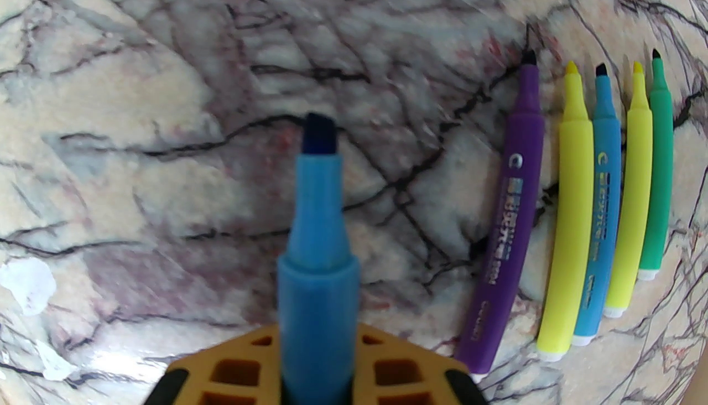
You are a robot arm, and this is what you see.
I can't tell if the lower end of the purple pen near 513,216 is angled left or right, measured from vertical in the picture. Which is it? Left
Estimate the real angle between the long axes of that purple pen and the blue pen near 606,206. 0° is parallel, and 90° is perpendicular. 8 deg
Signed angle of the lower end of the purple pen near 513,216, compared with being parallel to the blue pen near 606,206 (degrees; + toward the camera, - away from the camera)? 4
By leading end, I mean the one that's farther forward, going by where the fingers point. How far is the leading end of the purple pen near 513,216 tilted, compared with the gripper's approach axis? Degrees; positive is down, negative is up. -53
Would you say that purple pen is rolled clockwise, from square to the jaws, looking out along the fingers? Yep
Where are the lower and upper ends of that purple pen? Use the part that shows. 468,373 and 530,51
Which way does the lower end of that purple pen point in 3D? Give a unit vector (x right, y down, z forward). (-0.21, 0.98, 0.01)
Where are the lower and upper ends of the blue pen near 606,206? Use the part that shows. 582,345 and 600,64
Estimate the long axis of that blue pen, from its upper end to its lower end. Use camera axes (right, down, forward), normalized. (-0.08, 1.00, 0.02)
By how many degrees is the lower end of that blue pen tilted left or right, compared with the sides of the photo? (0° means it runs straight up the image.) 4 deg left
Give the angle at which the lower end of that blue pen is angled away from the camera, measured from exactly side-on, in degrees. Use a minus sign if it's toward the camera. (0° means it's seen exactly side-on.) 1
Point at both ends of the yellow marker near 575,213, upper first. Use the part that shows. 571,61 and 549,361
